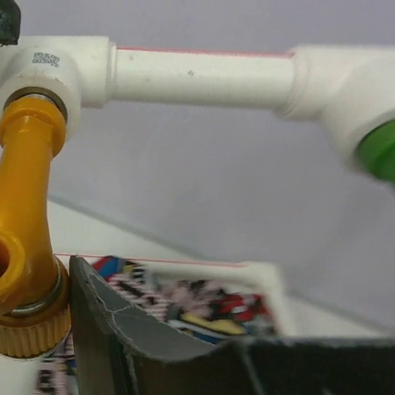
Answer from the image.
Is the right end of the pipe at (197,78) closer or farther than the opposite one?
Farther.
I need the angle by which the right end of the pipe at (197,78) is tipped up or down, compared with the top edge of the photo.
3 degrees down.
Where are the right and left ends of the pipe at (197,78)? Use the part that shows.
(293,83) and (113,74)
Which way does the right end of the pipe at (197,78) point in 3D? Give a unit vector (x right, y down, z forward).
[0.95, 0.09, 0.31]
